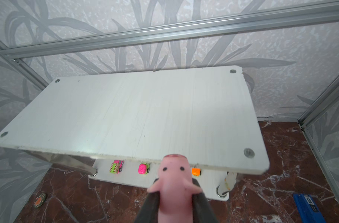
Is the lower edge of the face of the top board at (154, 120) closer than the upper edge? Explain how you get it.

Normal (right, down, forward): x=-0.20, y=-0.62, z=-0.76
Result: Yes.

